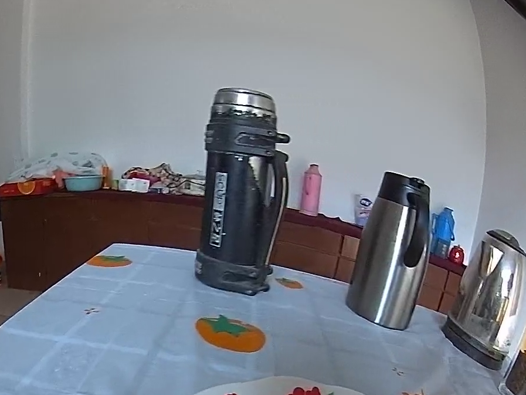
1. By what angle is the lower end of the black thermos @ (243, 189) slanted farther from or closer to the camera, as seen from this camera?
Farther by 2°
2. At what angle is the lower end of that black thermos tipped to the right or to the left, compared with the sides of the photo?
Left by 3°
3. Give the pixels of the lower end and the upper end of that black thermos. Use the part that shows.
(234, 293) and (245, 87)
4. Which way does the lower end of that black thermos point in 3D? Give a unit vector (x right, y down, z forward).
(-0.10, 0.99, 0.04)
